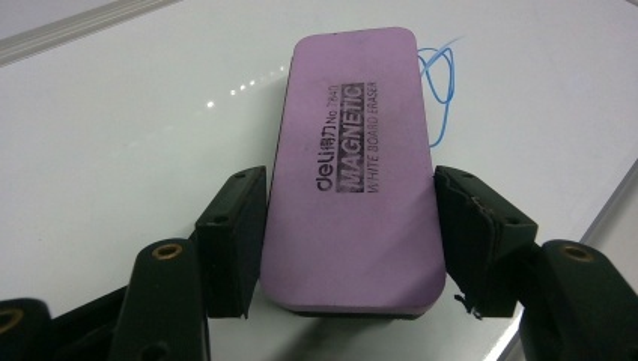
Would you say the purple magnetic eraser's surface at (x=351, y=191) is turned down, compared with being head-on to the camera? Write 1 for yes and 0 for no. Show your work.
Normal (right, down, forward): (-0.09, -0.47, -0.88)
Result: 0
